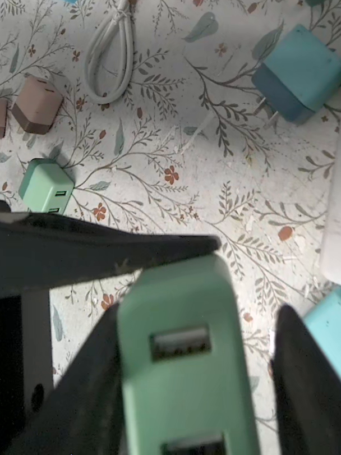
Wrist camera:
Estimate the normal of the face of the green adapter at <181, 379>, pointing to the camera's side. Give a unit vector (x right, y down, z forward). x=-0.05, y=0.05, z=-1.00
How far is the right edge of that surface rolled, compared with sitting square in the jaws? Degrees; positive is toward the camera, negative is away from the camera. -1
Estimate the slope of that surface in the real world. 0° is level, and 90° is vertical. 36°
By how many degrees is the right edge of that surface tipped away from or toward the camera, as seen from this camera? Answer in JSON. {"direction": "toward", "degrees": 1}
